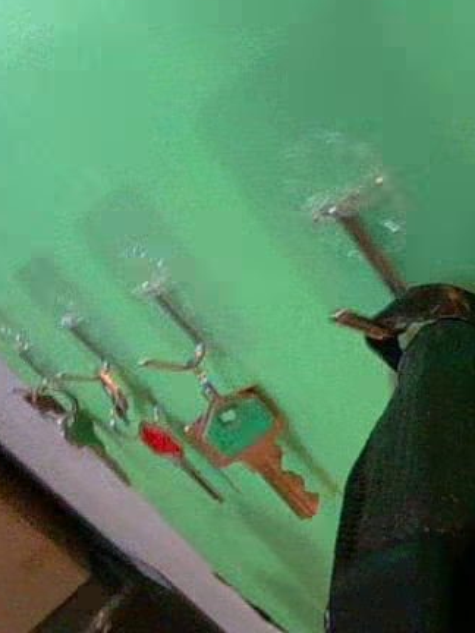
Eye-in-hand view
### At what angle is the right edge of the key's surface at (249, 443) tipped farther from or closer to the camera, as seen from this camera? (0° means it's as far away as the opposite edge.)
Farther by 4°

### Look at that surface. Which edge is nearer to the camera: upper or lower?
Upper

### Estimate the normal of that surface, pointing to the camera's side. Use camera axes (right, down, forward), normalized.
x=0.03, y=0.34, z=-0.94

